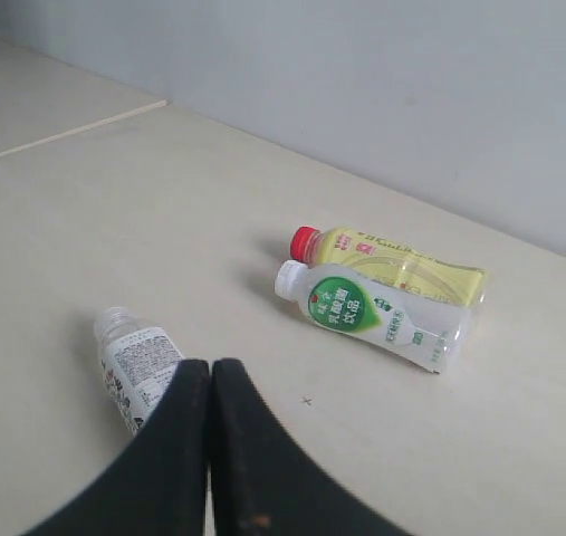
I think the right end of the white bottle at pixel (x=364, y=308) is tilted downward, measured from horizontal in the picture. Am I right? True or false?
True.
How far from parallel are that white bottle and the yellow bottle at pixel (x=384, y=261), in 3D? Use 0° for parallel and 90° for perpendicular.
4 degrees.
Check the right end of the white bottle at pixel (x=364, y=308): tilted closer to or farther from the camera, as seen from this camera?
Closer to the camera.
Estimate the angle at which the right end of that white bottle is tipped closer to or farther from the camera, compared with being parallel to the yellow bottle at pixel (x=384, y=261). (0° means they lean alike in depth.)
Farther from the camera by 4 degrees.
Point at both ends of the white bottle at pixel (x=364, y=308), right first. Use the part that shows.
(x=460, y=346) and (x=278, y=274)
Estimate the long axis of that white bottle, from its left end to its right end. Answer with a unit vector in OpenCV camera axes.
[0.86, 0.34, -0.38]
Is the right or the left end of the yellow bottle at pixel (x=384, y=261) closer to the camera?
The right end.
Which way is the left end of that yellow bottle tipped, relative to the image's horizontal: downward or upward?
Upward.
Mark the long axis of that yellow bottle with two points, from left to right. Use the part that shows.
(x=294, y=232) and (x=484, y=294)
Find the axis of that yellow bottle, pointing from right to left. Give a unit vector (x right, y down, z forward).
[-0.84, -0.31, 0.45]
